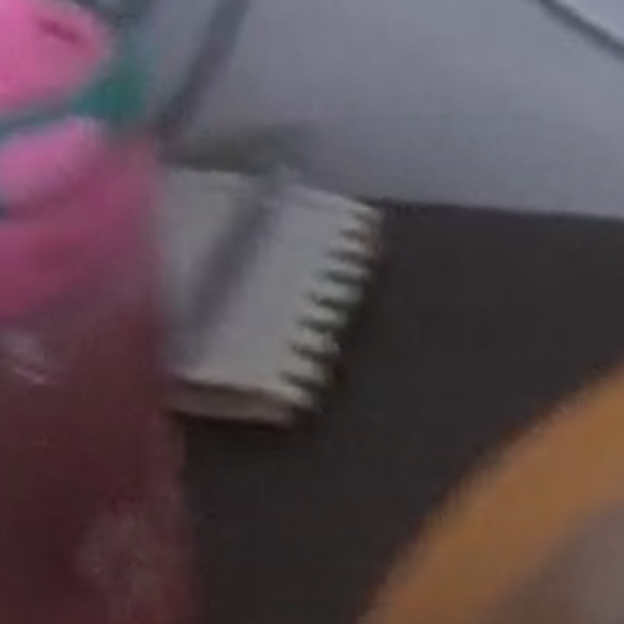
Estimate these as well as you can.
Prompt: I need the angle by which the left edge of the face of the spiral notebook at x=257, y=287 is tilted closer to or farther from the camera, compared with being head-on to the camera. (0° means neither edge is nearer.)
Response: 8 degrees closer to the camera

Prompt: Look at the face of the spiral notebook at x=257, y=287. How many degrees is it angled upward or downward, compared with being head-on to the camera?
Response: 55 degrees upward

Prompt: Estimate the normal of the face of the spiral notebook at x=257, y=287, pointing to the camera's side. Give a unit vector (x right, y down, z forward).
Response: [0.10, -0.81, -0.58]

